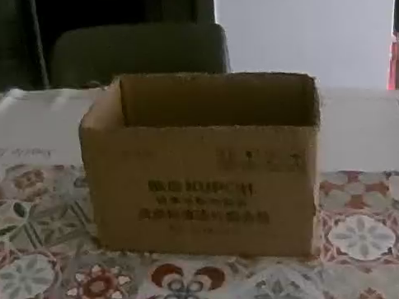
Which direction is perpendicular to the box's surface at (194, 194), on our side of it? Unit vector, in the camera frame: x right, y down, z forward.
(-0.16, 0.49, -0.86)
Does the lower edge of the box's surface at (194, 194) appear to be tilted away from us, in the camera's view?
Yes
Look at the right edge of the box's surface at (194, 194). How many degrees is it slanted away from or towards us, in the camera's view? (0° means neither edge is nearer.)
Towards by 12°
